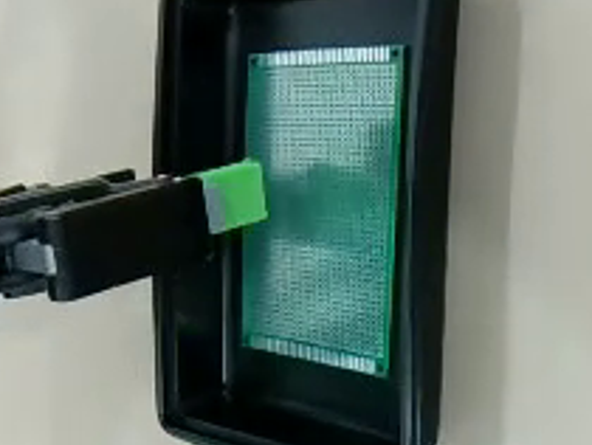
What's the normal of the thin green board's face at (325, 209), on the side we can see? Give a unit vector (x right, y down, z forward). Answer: (-0.73, 0.05, -0.69)
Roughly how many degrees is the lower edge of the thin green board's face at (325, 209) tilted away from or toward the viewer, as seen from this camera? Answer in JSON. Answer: {"direction": "away", "degrees": 3}
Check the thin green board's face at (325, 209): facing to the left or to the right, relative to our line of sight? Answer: left
